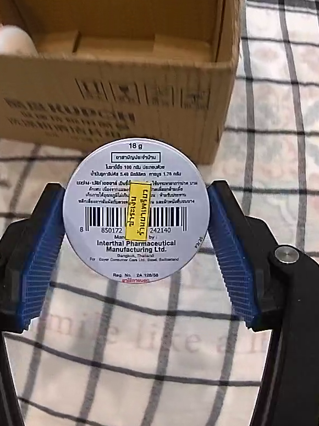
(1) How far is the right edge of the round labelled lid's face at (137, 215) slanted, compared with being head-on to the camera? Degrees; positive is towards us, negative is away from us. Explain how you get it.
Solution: Normal (right, down, forward): [0.07, 0.10, -0.99]
Result: 0
